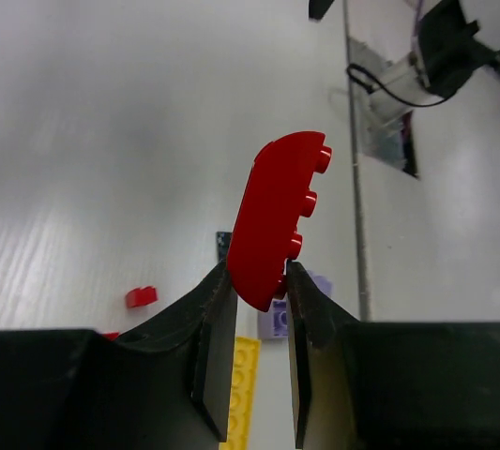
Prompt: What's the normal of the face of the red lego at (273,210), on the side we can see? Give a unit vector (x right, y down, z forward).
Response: [-0.09, 0.16, -0.98]

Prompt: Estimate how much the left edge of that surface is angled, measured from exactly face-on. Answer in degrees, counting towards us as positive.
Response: -1

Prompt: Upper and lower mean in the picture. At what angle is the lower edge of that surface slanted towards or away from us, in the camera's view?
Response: 7° away

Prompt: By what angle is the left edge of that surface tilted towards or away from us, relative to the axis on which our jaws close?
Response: 1° away

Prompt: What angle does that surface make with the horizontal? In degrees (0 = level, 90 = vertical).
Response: 45°

